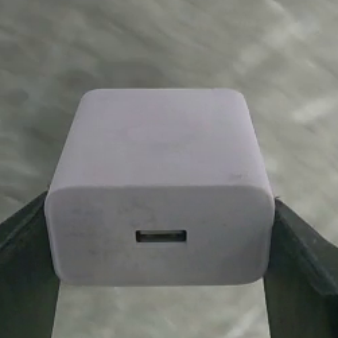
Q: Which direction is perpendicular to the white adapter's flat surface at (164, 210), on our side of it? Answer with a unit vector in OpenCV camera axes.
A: x=0.00, y=0.50, z=-0.87
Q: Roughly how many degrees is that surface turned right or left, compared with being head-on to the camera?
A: 0°.
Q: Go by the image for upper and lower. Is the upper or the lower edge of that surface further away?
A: Lower.
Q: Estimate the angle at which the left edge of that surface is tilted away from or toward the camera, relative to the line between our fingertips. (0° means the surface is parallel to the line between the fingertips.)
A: 3° toward.
